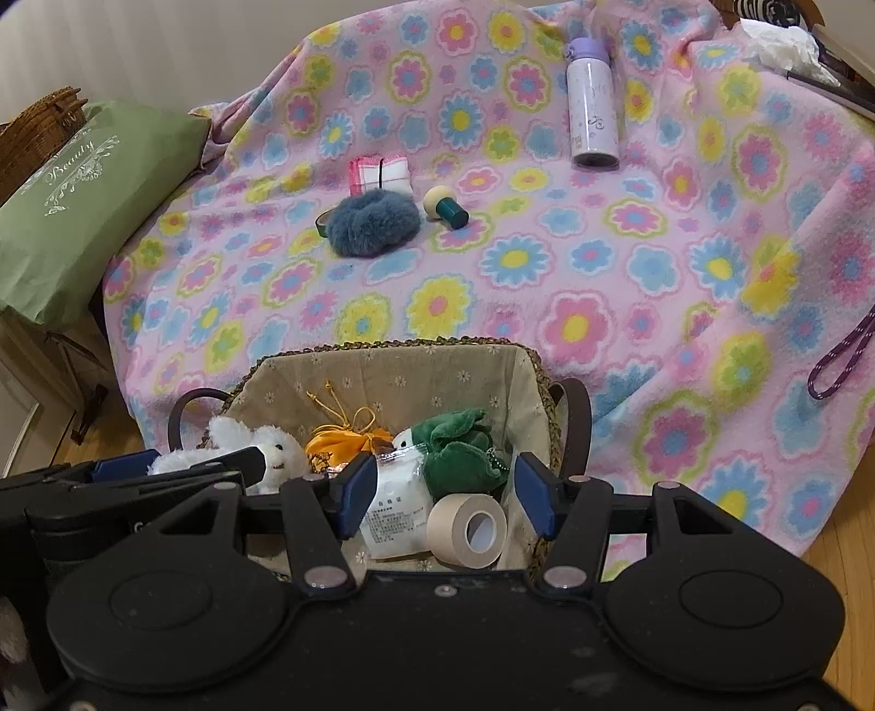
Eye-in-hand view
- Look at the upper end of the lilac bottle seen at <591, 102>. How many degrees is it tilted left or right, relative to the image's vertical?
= 4° left
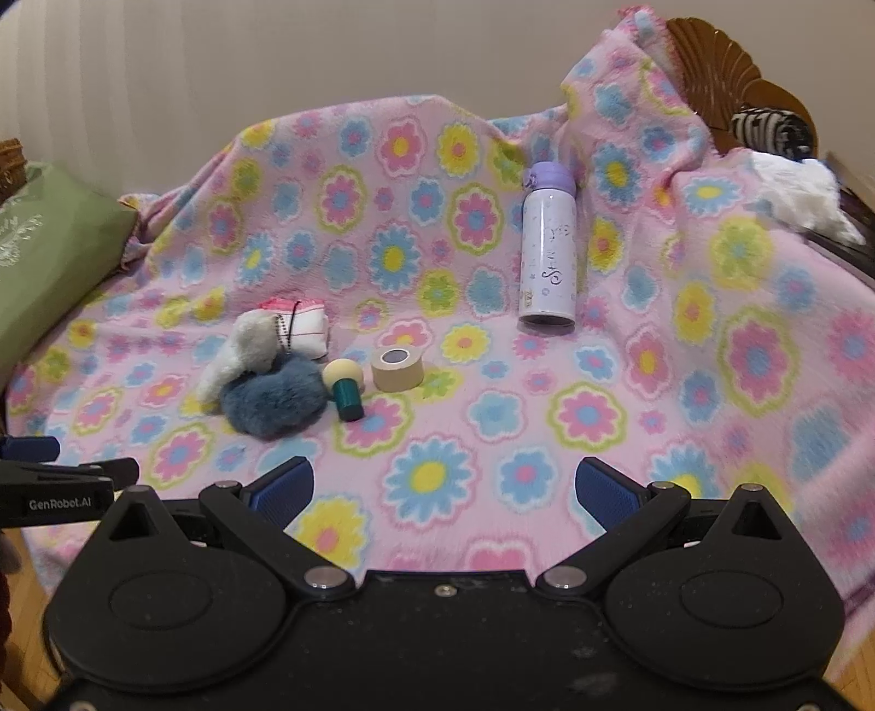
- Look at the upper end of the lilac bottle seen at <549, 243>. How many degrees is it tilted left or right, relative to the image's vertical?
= 3° right
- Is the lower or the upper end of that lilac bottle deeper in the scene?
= upper
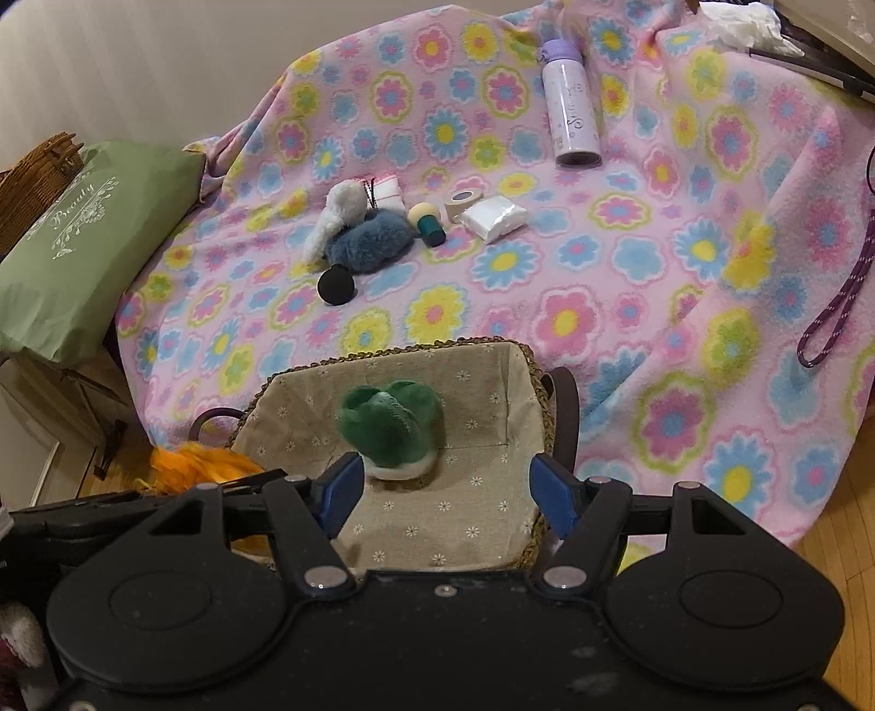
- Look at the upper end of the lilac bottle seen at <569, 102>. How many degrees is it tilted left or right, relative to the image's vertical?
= 12° left
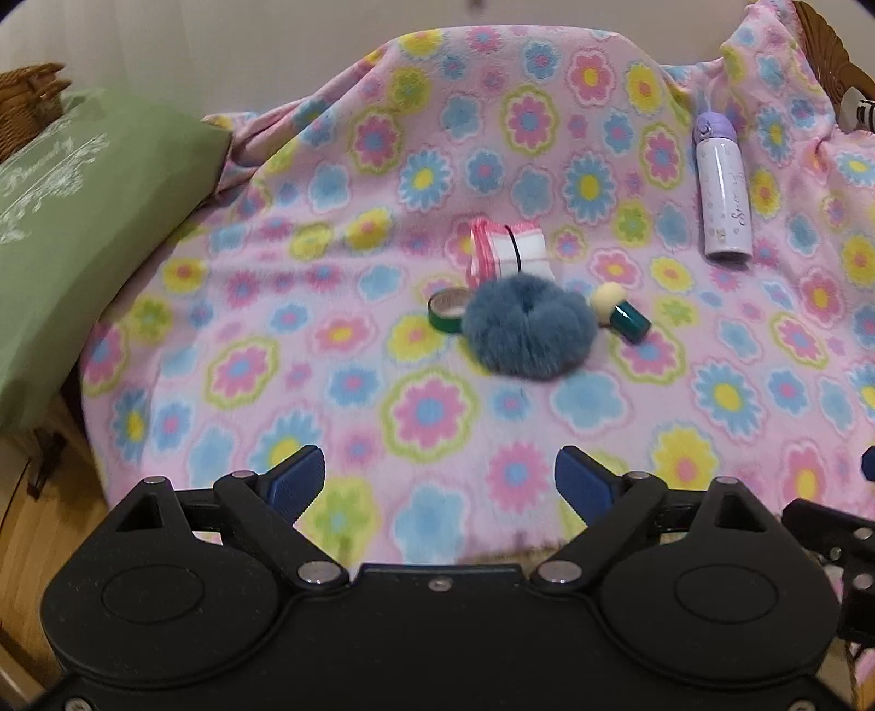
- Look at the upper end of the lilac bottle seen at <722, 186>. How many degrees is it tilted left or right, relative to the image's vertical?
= 7° left
